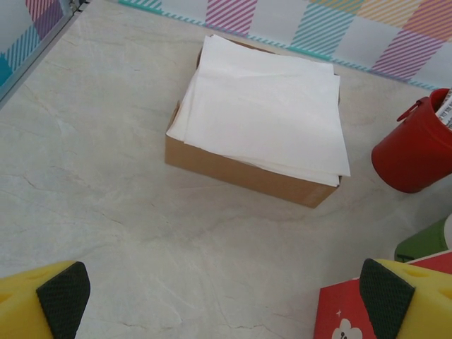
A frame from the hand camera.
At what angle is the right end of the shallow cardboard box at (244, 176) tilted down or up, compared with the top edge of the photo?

down by 17°

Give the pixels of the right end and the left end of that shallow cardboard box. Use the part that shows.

(332, 203) and (161, 150)

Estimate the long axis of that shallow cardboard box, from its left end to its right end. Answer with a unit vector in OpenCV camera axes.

x=0.95, y=0.30, z=0.05

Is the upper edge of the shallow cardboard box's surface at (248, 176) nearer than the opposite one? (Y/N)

Y

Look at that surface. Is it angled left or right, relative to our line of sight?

left

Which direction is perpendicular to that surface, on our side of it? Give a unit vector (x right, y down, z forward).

x=-0.22, y=0.82, z=-0.53

